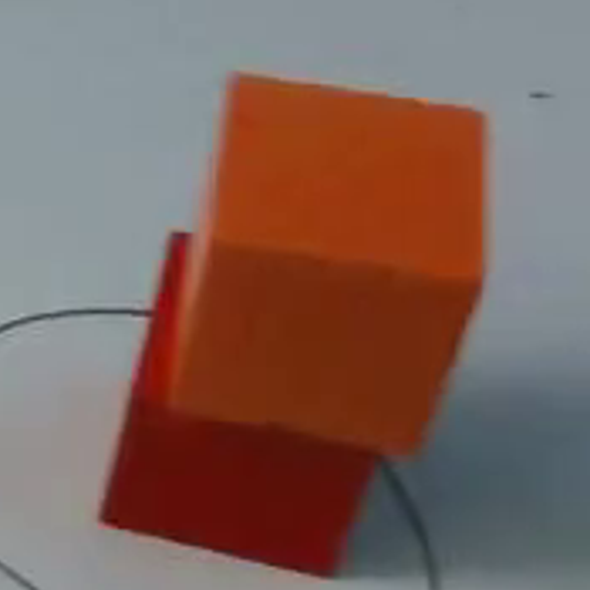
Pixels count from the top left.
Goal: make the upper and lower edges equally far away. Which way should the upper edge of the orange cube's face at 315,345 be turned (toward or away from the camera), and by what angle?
turn it away from the camera by 46 degrees

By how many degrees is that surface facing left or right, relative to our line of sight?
left by 6 degrees

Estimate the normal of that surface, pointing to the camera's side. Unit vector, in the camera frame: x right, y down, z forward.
x=-0.08, y=0.70, z=-0.71

